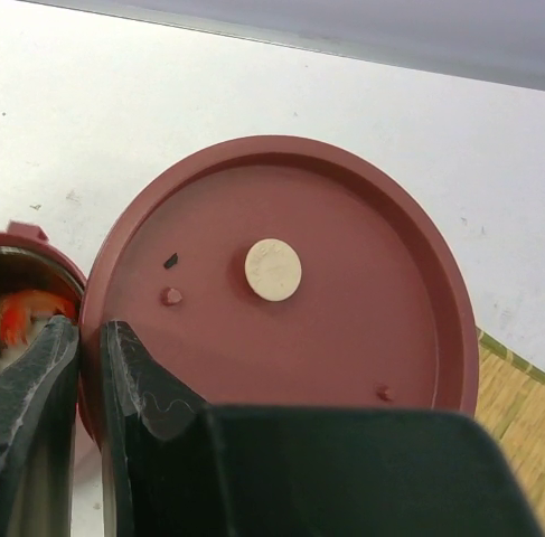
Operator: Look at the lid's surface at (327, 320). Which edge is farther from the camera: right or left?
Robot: The right edge.
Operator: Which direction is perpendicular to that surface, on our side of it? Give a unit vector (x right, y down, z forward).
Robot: (0.43, -0.10, -0.90)
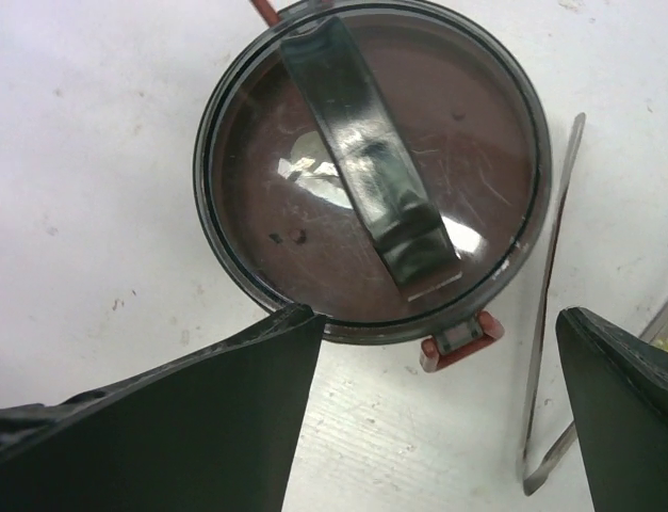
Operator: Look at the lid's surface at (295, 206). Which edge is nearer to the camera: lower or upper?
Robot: The lower edge.
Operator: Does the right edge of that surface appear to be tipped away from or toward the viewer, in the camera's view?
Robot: Toward the viewer.
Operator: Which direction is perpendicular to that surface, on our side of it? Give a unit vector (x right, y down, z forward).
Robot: (-0.30, -0.19, -0.94)
